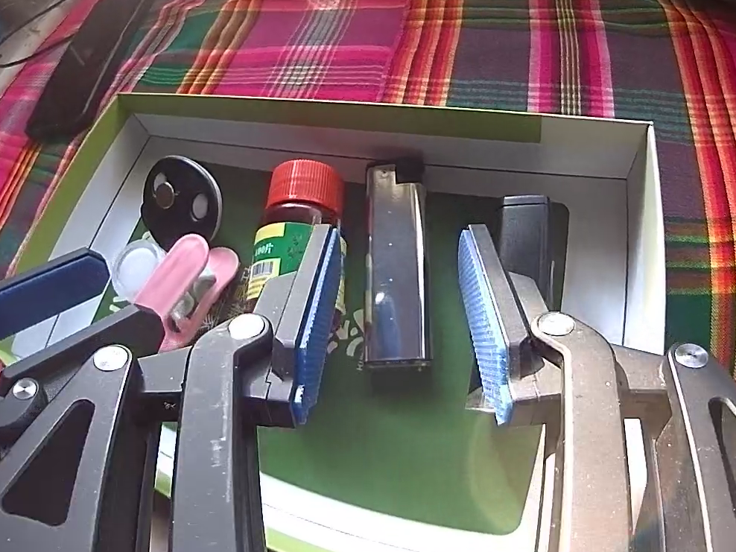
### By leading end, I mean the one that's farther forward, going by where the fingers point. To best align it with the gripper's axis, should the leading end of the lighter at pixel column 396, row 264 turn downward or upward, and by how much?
turn it 37° downward

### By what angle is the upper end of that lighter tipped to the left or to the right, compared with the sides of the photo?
1° to the left

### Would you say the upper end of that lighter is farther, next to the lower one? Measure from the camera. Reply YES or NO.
YES

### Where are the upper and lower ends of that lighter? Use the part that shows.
column 394, row 157 and column 399, row 370

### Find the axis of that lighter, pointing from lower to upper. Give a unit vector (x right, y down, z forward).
(0.01, -0.94, 0.33)

